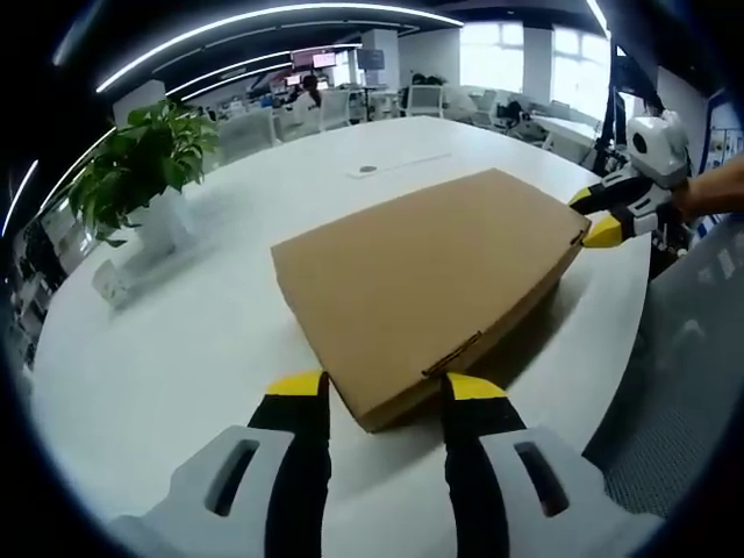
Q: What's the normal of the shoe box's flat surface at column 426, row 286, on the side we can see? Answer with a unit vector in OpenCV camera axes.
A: [-0.10, -0.69, -0.71]
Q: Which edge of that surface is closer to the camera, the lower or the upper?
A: The lower edge
